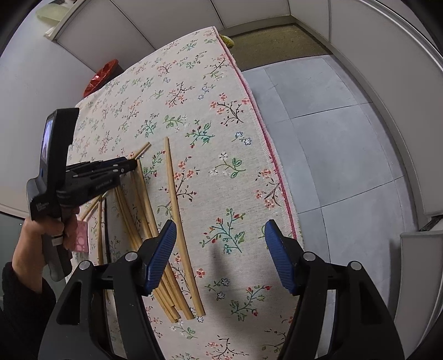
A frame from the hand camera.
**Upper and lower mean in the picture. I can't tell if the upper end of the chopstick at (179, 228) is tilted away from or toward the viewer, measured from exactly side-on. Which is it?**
away

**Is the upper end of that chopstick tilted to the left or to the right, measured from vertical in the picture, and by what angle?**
left by 11 degrees

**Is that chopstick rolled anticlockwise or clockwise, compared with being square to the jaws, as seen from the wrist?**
anticlockwise

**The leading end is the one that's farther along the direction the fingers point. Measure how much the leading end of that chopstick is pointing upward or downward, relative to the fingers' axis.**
up by 54 degrees

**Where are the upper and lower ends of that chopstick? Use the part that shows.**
(166, 137) and (201, 316)

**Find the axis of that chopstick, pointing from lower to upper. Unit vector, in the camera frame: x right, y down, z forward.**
[-0.24, -0.90, 0.36]

